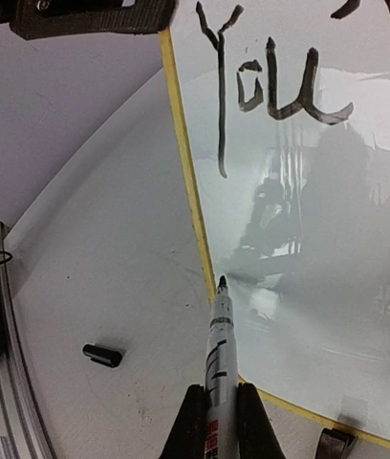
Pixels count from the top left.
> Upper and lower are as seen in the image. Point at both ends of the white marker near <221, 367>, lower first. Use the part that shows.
<220, 458> and <222, 276>
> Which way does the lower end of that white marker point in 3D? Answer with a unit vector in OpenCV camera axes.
x=-0.08, y=0.42, z=-0.90
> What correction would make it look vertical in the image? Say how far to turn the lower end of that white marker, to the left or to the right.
Turn it 1° to the right.
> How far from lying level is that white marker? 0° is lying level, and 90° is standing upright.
27°.
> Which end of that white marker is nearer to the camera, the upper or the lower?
The lower end.
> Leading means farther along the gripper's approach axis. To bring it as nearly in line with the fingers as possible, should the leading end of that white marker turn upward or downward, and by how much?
Turn it 1° upward.
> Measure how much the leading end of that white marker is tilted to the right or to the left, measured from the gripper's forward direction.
0°.
